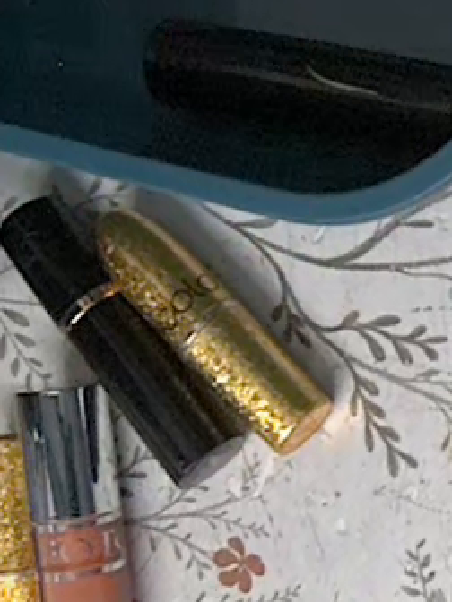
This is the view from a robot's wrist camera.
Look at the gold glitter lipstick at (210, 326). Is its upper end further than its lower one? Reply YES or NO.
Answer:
YES
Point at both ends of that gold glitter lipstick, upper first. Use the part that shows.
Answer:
(97, 209) and (317, 437)
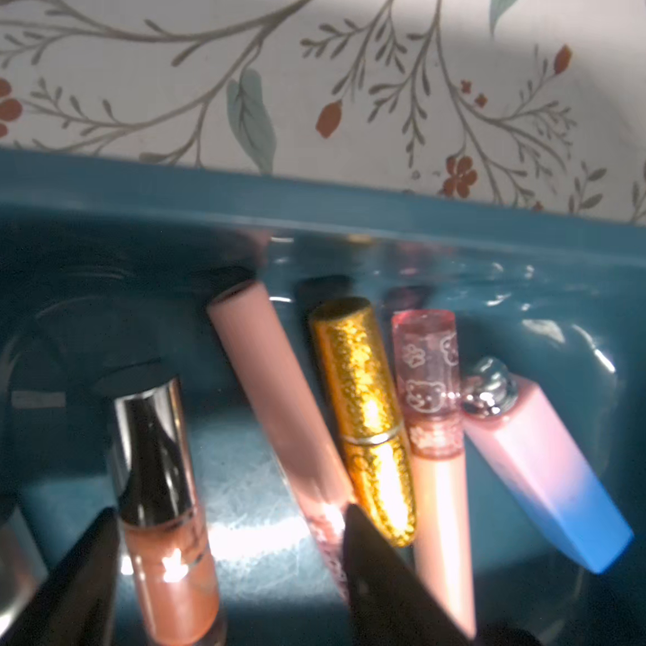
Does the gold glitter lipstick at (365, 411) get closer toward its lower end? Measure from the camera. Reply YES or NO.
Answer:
NO
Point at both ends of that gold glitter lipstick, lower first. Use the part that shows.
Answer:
(397, 546) and (338, 298)
